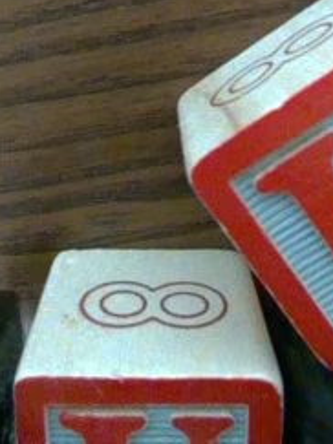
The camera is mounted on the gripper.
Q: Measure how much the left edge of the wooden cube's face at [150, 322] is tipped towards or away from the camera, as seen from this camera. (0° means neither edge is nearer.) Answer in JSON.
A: {"direction": "towards", "degrees": 1}
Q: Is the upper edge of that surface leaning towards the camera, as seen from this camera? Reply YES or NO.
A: NO
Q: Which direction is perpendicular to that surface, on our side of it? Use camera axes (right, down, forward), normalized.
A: x=0.02, y=-0.90, z=-0.45
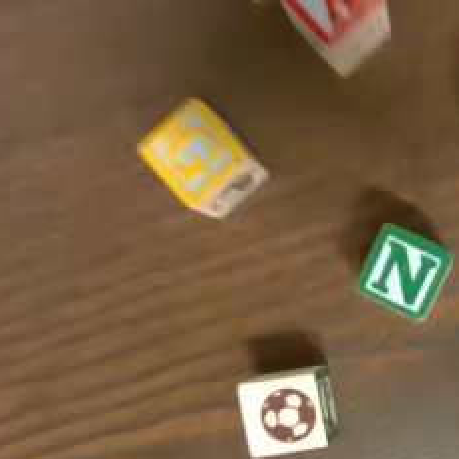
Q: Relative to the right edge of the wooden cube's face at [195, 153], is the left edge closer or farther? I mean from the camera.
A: Farther.
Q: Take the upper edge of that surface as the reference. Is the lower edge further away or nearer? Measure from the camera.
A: Nearer.
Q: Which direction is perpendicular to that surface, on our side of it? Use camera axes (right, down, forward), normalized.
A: x=-0.29, y=-0.09, z=-0.95
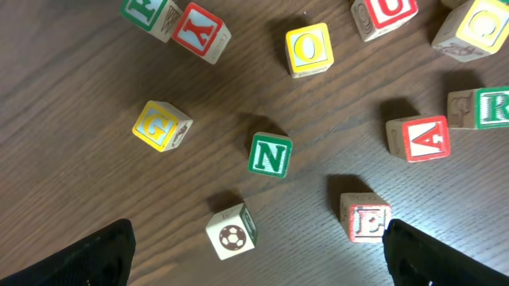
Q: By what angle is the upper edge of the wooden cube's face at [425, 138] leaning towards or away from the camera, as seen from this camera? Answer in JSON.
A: {"direction": "towards", "degrees": 7}
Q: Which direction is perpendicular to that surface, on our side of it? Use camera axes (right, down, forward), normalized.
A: x=-0.11, y=0.12, z=-0.99
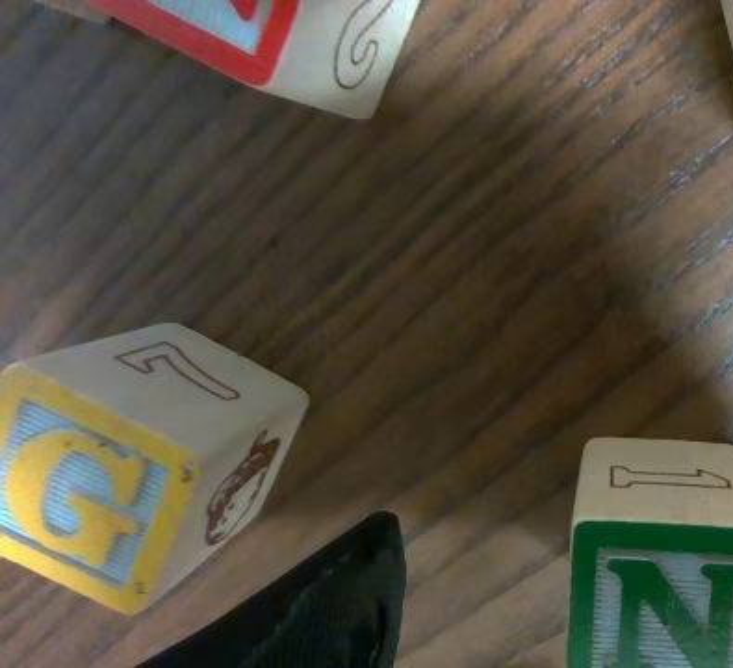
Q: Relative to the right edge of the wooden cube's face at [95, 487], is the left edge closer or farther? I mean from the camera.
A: Farther.
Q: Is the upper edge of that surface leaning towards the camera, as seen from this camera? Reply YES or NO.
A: YES
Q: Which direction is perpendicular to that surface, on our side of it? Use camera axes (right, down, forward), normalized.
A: x=-0.35, y=0.21, z=-0.91
